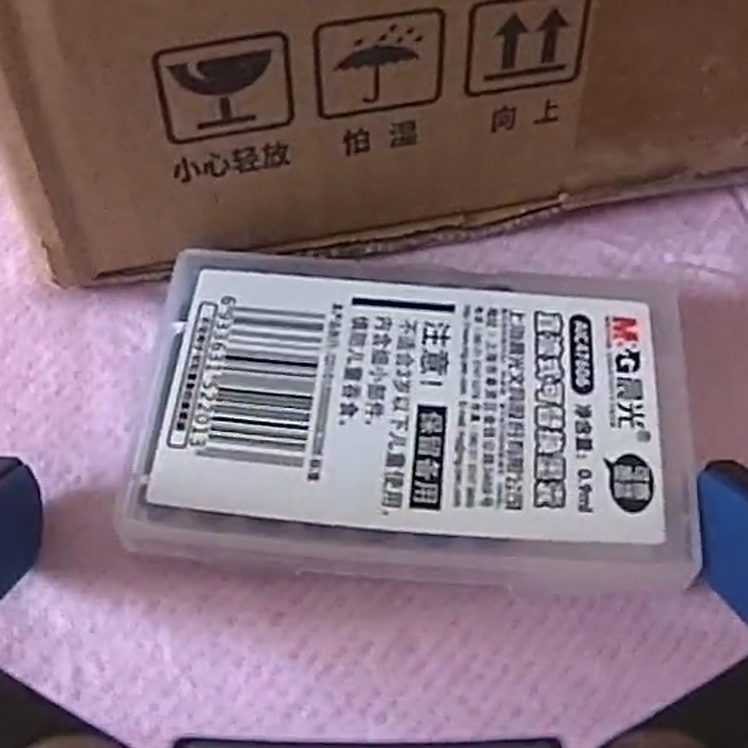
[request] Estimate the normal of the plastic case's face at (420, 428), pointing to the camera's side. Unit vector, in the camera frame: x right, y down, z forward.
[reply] [0.02, -0.52, -0.85]
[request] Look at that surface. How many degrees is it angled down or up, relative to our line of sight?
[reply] up by 28°
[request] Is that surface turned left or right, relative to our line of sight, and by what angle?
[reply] right by 4°
